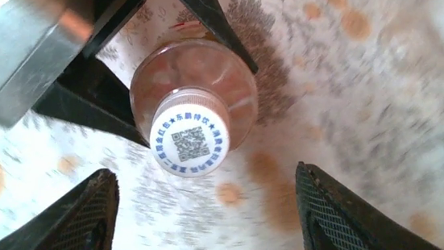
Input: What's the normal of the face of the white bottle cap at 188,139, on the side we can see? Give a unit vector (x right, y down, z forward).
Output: [0.09, 0.41, -0.91]
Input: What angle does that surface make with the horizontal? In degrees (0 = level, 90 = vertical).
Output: 33 degrees.
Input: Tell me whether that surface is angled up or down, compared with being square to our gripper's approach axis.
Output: Up.
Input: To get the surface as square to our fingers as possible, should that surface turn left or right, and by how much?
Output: Turn it left by 2 degrees.
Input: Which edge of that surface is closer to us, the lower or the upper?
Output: Upper.
